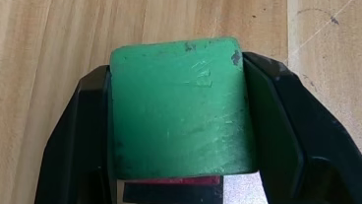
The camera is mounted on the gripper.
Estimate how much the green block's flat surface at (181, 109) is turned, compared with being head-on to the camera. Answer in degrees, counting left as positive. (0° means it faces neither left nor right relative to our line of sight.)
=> -1
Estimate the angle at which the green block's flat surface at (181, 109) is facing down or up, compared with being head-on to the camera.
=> up by 9 deg
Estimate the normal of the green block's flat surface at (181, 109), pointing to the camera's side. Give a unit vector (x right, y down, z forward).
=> (0.01, -0.18, -0.98)
